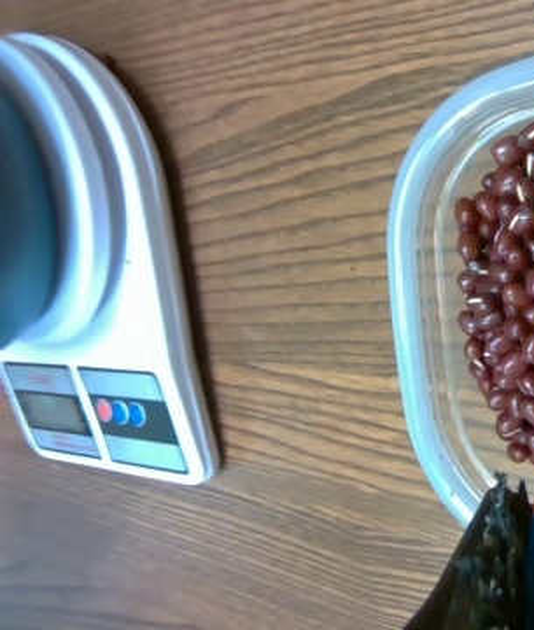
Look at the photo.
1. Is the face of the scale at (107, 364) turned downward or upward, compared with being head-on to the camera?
downward
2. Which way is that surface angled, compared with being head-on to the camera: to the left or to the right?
to the left
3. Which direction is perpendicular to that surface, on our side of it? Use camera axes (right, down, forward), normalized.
(-0.74, 0.29, -0.61)
